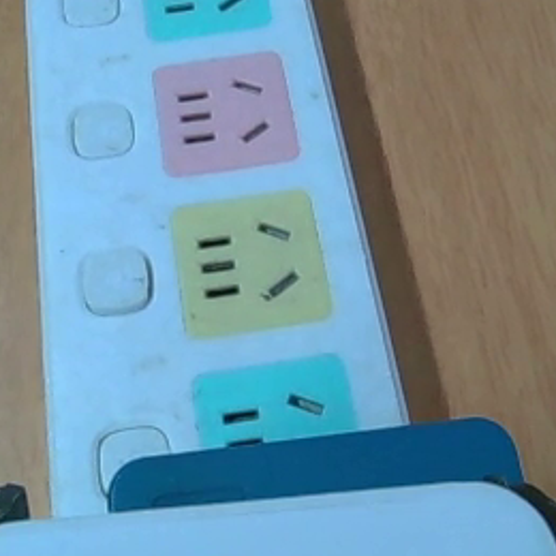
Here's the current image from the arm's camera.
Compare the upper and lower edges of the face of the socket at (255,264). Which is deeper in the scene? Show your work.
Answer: Normal (right, down, forward): [0.00, -0.38, -0.93]
Result: Upper.
